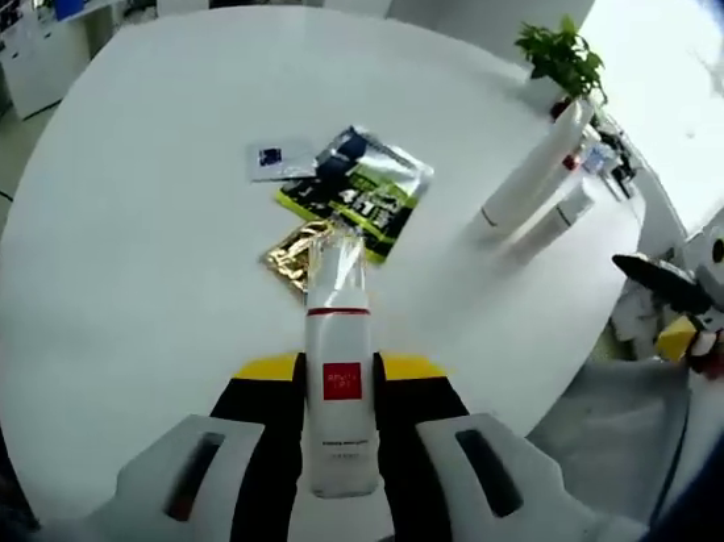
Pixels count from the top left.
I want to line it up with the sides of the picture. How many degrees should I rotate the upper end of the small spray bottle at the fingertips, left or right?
Turn it 2° right

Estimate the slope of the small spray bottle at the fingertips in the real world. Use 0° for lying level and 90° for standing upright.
3°

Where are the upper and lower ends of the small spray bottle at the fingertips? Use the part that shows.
x=334, y=228 and x=344, y=497

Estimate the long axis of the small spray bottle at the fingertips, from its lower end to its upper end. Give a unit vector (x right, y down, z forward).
x=-0.08, y=-0.93, z=0.37

